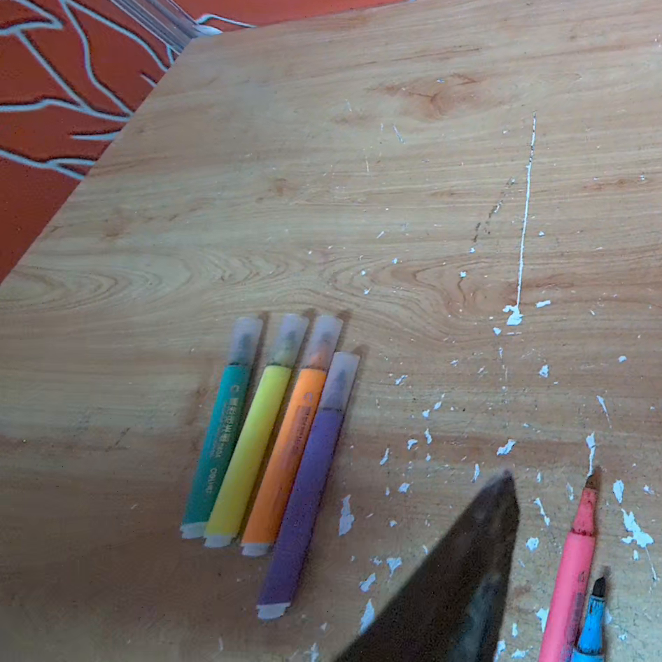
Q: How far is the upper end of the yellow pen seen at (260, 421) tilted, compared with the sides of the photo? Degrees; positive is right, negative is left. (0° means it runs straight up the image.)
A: 19
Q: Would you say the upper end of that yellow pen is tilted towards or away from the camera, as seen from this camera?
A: away from the camera
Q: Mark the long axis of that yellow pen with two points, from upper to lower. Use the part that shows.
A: (297, 314) and (215, 547)
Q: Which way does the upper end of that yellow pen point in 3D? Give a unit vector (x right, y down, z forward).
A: (0.21, -0.92, 0.32)
